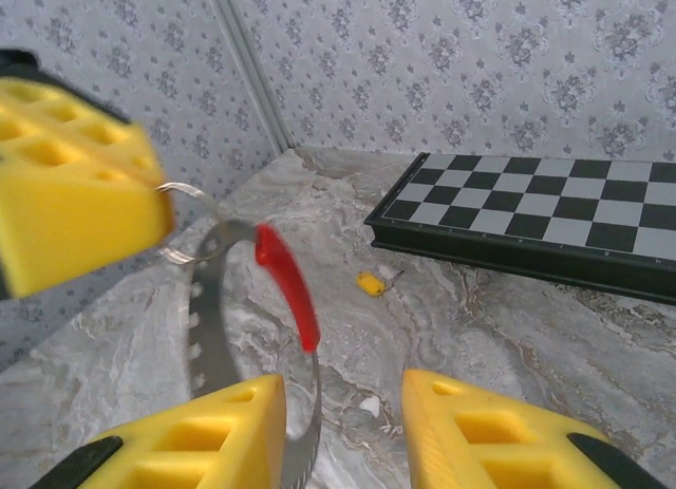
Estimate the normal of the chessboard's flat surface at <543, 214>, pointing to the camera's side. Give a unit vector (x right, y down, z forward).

(-0.30, -0.75, -0.60)

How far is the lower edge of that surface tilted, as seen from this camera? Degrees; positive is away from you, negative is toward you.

-52

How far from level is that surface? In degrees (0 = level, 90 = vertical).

0 degrees

